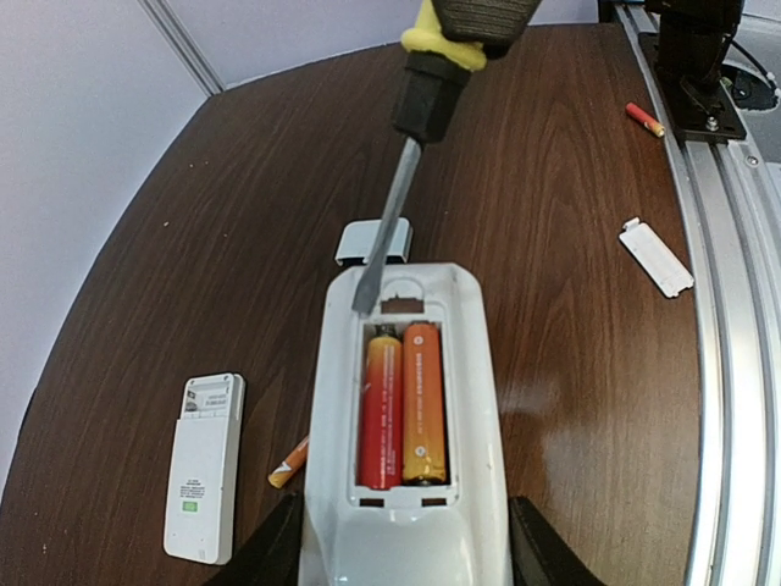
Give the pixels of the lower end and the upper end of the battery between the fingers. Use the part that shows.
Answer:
(378,490) and (386,325)
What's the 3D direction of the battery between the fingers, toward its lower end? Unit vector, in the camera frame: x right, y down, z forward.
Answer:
(-0.04, 0.76, -0.65)
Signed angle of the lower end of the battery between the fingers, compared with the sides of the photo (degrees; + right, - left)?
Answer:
-3
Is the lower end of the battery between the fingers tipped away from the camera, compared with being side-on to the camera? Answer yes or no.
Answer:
no
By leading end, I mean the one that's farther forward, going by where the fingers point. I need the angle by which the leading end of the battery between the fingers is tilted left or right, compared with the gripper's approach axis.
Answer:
1° right
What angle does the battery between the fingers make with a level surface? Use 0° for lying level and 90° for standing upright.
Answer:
8°
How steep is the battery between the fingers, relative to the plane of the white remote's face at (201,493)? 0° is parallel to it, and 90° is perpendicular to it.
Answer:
8°
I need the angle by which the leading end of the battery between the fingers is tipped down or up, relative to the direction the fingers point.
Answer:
27° up
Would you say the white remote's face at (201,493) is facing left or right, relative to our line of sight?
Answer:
left
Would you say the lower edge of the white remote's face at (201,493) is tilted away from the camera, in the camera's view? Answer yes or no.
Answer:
no
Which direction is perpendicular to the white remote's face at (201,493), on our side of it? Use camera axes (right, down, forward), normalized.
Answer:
(-0.32, -0.52, -0.79)
